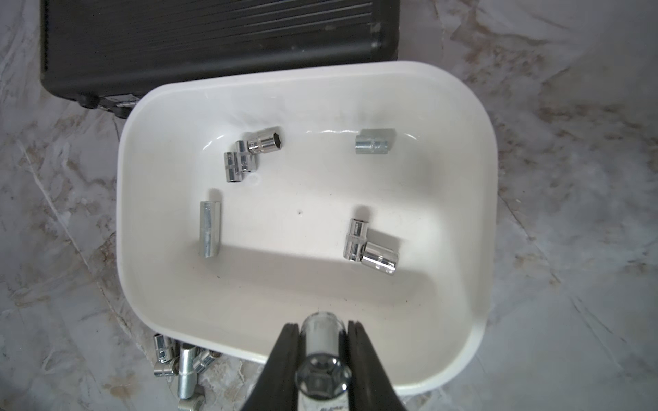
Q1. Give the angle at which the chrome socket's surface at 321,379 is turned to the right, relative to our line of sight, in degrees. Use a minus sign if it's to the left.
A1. -2

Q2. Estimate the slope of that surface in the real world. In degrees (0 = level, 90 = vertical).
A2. 17°

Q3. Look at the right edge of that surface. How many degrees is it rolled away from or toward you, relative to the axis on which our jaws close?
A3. toward by 1°

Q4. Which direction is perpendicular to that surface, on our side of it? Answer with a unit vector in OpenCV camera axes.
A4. x=0.01, y=-0.14, z=-0.99

